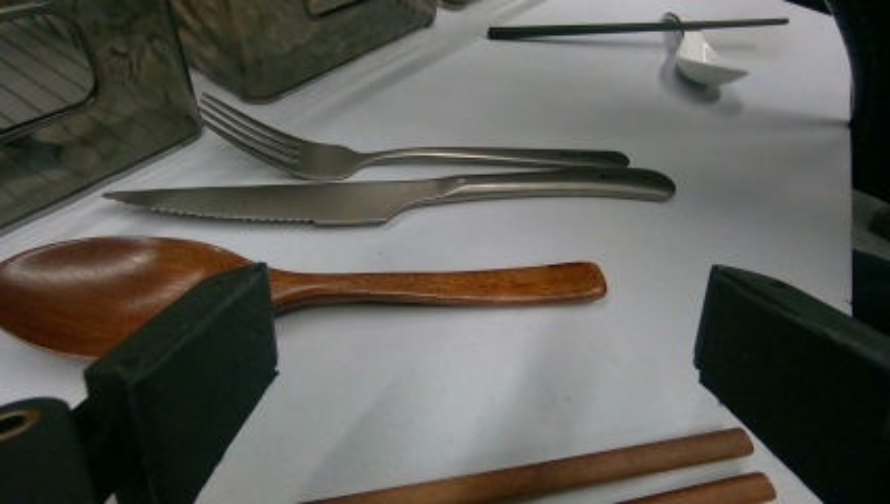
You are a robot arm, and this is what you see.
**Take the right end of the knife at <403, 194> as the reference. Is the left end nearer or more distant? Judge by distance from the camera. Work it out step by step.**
Ends: left <106, 214>; right <674, 177>
Axis, right to left (right, down, forward): [-0.95, 0.10, -0.28]
Result: nearer

